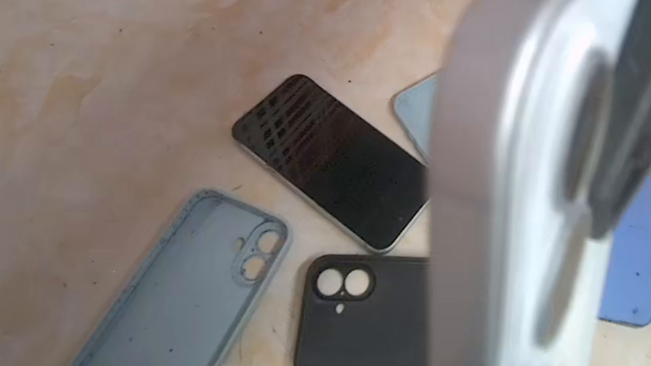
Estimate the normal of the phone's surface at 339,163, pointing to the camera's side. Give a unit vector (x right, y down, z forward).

x=-0.10, y=-0.42, z=-0.90

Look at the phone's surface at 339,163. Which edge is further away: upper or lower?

upper

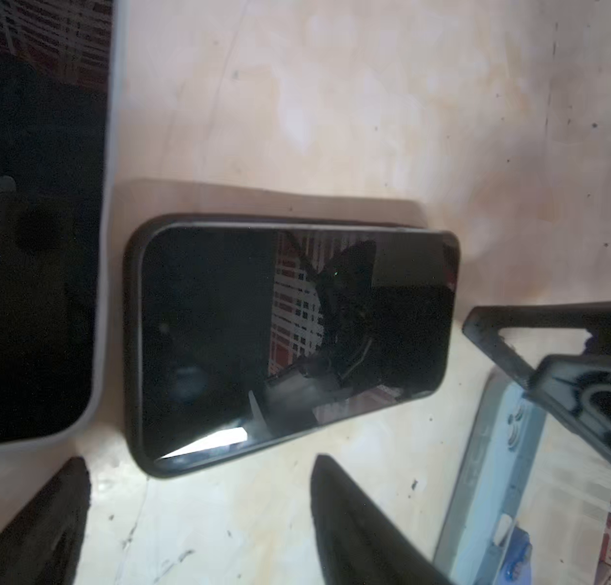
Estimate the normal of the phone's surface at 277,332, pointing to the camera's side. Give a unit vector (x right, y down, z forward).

x=0.69, y=0.14, z=-0.71

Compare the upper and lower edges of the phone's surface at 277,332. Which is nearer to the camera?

upper

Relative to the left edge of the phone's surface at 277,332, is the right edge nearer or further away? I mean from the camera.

further away

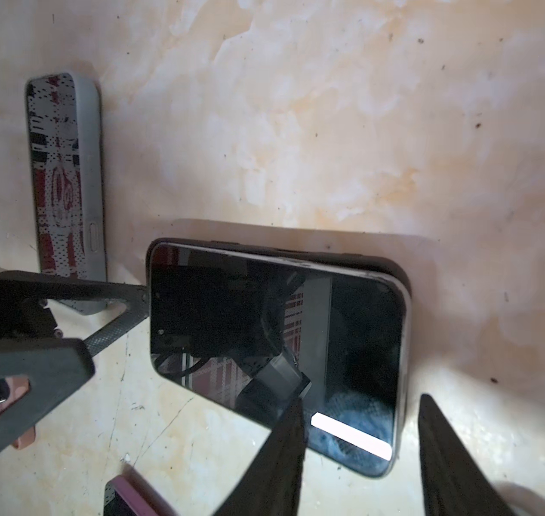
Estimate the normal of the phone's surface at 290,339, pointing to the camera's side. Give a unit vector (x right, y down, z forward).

x=-0.64, y=0.11, z=-0.76

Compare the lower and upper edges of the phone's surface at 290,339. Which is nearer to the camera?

upper

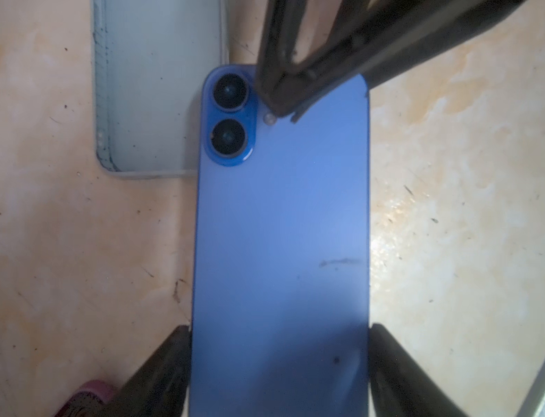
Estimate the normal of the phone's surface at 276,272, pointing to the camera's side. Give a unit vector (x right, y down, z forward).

x=-0.02, y=-0.05, z=-1.00

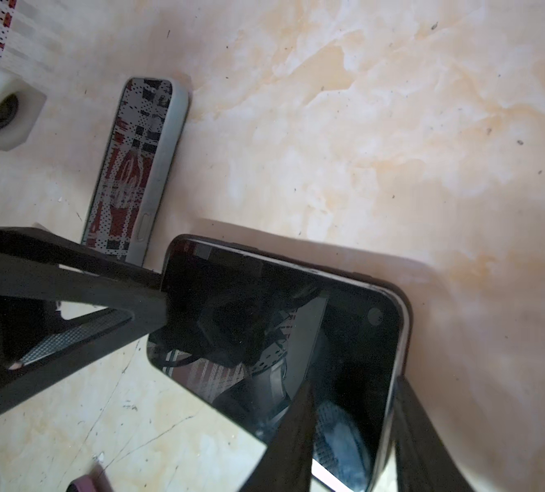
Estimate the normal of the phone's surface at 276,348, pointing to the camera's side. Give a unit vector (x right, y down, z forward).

x=-0.66, y=-0.11, z=-0.74

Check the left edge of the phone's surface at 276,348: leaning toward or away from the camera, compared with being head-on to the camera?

away

